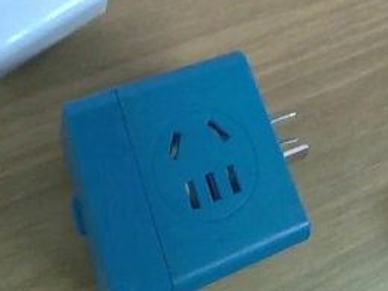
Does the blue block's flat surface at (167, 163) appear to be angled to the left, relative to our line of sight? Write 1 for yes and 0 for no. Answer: 0
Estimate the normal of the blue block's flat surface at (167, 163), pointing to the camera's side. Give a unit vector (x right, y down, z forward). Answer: [0.19, -0.16, -0.97]
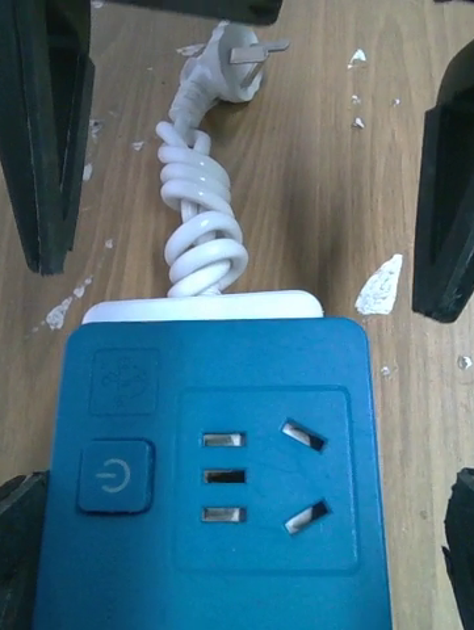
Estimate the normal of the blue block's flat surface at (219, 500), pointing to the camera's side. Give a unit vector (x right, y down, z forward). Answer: [-0.07, -0.36, -0.93]
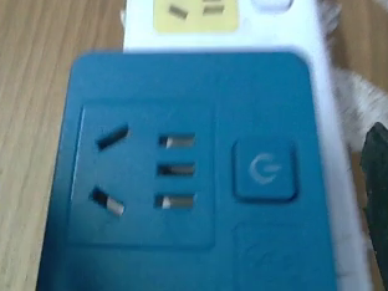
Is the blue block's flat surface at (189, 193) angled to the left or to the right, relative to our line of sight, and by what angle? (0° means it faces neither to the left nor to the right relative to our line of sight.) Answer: 2 degrees left
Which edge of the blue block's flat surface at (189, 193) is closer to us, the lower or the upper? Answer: lower
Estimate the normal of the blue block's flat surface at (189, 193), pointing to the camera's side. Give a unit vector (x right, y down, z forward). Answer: [-0.03, -0.26, -0.96]
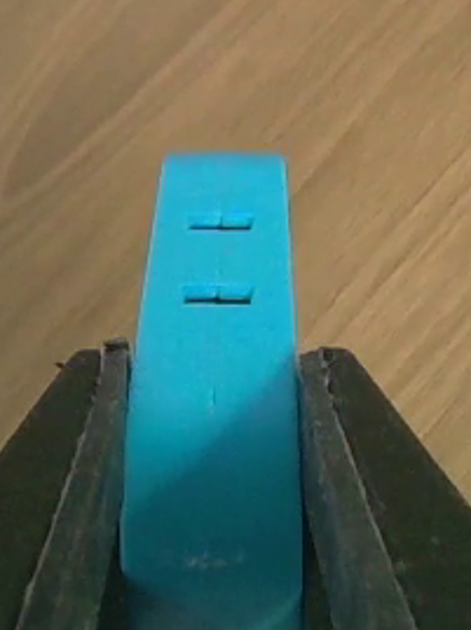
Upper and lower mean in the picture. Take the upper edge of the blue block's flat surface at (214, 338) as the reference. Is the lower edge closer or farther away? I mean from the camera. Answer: closer
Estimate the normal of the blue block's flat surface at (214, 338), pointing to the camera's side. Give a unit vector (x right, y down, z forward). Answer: [-0.02, -0.70, -0.71]
